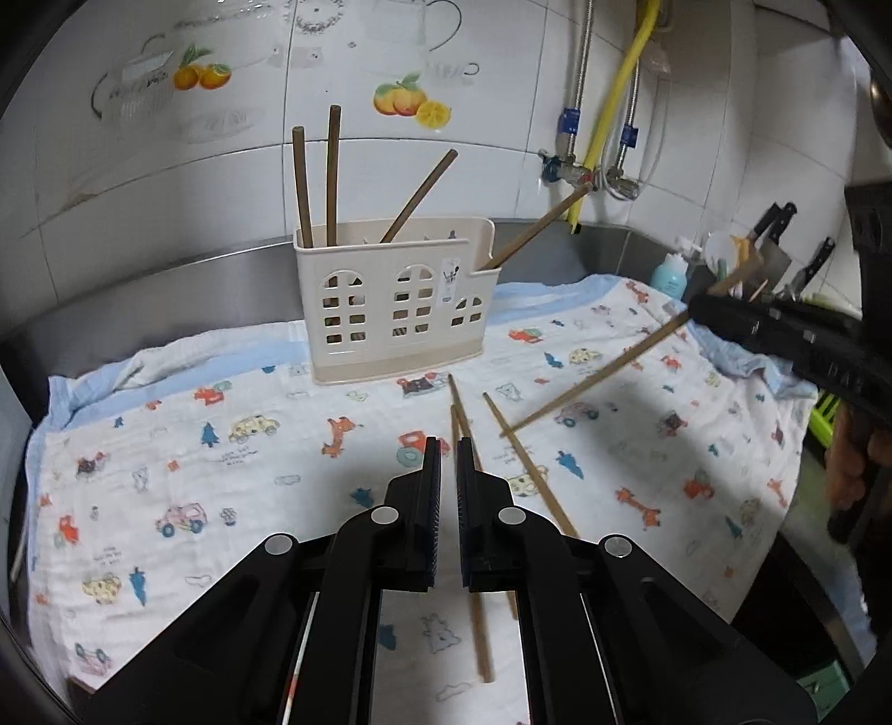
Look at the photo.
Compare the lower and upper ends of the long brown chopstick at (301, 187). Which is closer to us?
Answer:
the upper end
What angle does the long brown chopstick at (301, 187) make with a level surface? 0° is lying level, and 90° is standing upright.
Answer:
68°
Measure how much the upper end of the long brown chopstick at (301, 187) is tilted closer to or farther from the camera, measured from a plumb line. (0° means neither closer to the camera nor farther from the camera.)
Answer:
closer to the camera by 21°
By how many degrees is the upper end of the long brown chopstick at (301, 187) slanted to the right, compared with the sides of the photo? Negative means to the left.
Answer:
-5
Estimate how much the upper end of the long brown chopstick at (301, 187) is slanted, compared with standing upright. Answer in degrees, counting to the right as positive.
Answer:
-3
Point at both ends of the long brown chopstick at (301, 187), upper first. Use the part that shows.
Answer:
(298, 126) and (308, 248)
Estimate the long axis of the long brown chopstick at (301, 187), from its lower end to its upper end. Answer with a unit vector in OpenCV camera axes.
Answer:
[0.19, -0.48, -0.86]
